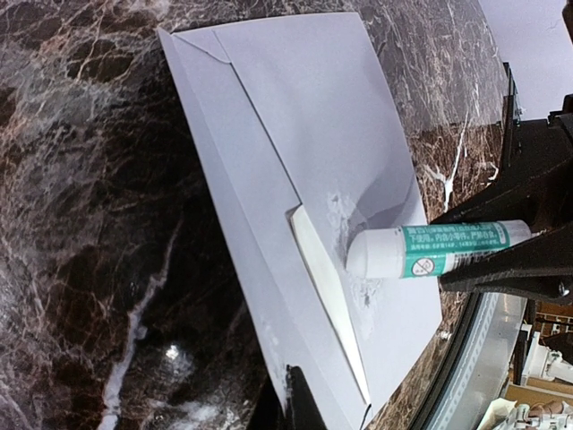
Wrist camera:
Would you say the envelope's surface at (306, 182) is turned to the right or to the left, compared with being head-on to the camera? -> To the right
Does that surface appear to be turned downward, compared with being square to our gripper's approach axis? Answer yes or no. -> No
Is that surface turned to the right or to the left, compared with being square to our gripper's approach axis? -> To the right
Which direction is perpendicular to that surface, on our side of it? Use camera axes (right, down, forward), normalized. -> [0.62, 0.01, -0.79]
